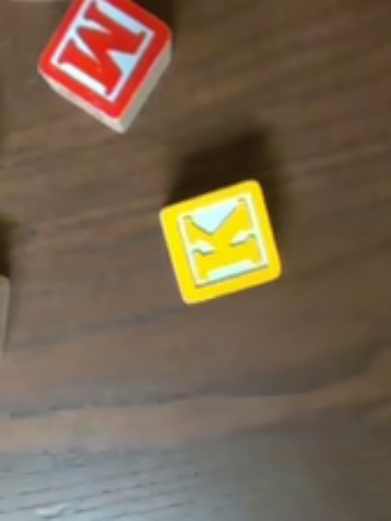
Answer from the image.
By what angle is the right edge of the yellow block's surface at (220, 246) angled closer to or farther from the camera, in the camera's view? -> Farther by 3 degrees
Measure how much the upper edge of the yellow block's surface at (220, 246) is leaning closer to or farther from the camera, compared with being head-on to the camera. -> 0 degrees
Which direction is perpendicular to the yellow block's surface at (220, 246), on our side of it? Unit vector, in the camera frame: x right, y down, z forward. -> (0.01, 0.02, -1.00)
